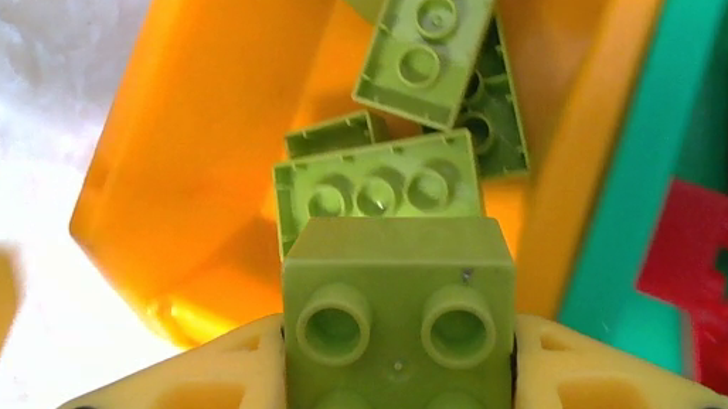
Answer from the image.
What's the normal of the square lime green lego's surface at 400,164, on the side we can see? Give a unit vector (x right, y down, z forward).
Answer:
(-0.32, 0.11, -0.94)
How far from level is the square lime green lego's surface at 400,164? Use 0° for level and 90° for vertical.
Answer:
7 degrees.
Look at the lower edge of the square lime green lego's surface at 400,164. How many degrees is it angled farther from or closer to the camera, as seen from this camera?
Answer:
Farther from the camera by 2 degrees.
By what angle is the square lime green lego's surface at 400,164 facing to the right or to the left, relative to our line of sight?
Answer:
To the left by 15 degrees.
